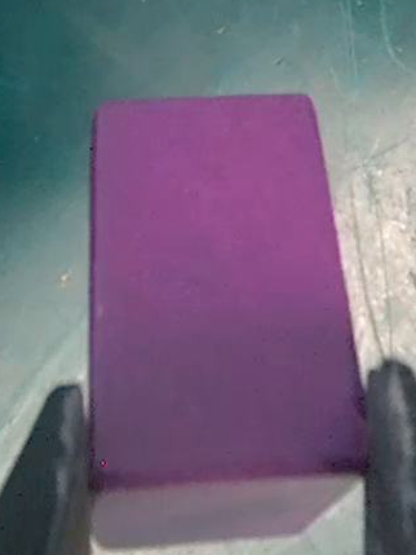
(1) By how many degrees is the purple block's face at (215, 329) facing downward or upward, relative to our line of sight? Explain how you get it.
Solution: Normal (right, down, forward): [0.06, -0.31, -0.95]
Result: 16 deg upward
